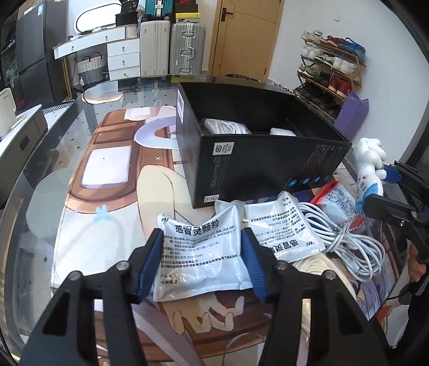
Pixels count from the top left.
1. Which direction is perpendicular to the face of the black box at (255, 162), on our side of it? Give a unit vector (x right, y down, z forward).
x=0.27, y=0.74, z=-0.61
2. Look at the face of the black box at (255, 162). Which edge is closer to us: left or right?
The left edge.
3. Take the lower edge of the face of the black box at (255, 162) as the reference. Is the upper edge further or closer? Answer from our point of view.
Closer.
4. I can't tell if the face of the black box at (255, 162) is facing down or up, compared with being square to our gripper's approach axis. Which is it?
Down.
